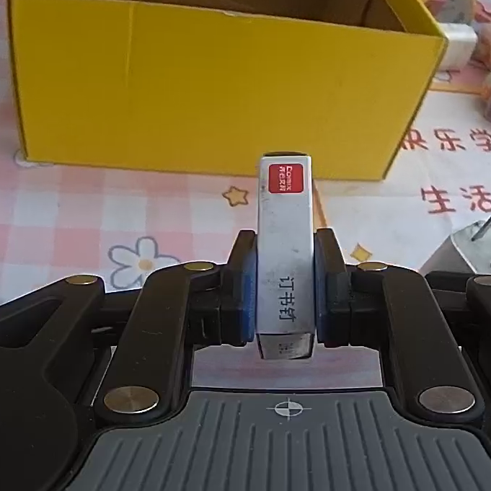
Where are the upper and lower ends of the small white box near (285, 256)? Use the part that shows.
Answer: (285, 153) and (285, 359)
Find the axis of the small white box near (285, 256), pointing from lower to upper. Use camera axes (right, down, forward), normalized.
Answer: x=0.04, y=-0.89, z=0.44
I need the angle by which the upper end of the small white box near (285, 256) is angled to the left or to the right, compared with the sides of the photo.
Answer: 0 deg
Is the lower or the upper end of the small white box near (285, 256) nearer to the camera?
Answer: lower
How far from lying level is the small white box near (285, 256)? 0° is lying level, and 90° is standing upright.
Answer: 10 deg
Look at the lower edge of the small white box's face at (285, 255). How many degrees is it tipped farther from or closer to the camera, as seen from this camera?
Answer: 25 deg closer
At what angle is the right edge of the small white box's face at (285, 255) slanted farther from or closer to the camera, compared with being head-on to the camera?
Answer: 1 deg closer
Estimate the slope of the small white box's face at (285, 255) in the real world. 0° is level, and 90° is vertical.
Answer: 17 deg
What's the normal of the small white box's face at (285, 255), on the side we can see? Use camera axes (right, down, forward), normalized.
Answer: x=-0.08, y=-0.45, z=-0.89
